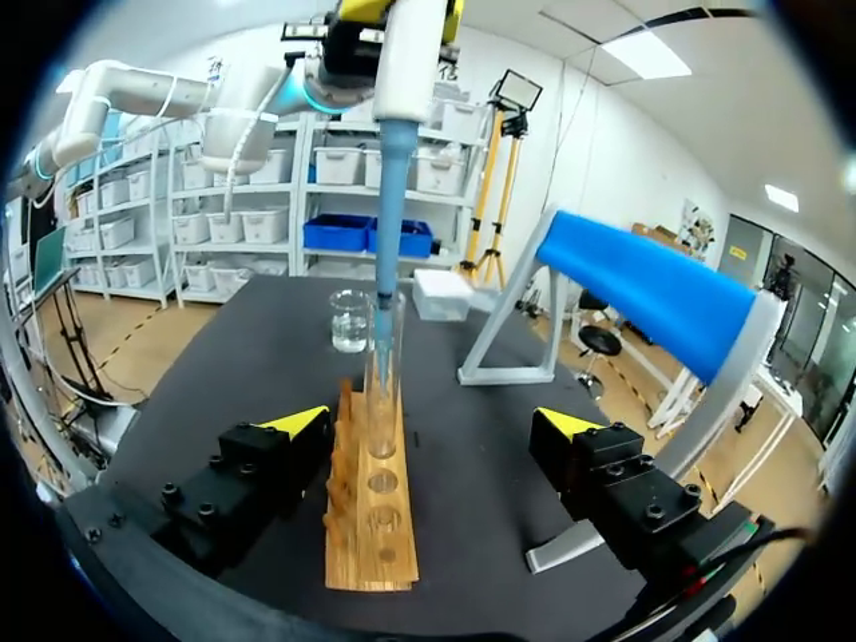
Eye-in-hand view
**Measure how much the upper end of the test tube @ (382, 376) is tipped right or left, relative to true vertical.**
0°

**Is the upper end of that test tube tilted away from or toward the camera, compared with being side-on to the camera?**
toward the camera

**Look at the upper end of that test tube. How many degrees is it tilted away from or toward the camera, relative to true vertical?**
2° away from the camera

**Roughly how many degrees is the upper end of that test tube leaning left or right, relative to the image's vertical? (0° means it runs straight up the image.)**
4° right

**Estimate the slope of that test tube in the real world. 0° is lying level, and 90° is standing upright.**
88°

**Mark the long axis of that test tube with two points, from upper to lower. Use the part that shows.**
(389, 292) and (378, 459)

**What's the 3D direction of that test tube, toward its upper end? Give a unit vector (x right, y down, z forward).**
[0.14, -0.89, -0.44]

